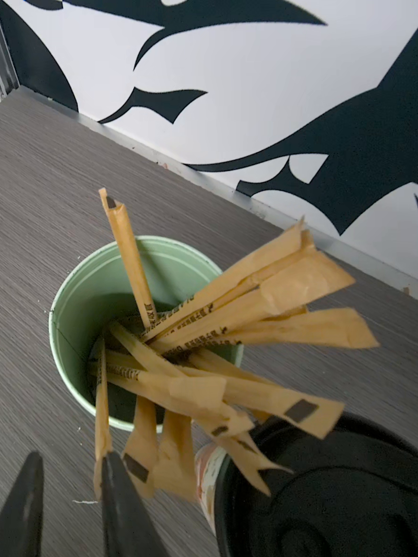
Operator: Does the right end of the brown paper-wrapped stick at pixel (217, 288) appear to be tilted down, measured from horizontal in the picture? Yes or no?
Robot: no
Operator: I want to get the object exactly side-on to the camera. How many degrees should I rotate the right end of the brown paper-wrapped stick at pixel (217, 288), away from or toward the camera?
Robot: turn it 40° away from the camera
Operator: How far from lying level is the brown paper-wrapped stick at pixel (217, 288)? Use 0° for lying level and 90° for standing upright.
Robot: 59°
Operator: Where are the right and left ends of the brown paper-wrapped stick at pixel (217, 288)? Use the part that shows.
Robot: (306, 226) and (144, 339)
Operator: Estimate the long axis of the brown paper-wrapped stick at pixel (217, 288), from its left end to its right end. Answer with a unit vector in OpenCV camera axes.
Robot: x=0.64, y=-0.48, z=-0.60
